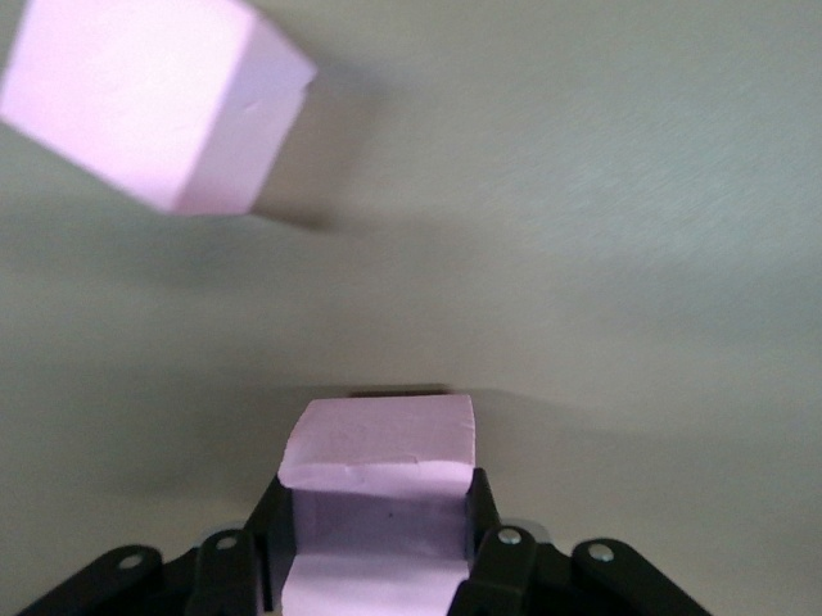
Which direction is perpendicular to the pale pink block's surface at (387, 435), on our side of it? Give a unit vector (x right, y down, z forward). (-0.06, -0.99, -0.16)
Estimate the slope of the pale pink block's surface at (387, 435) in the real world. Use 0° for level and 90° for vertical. 90°
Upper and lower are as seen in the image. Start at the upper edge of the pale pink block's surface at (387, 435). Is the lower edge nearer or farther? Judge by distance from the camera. nearer
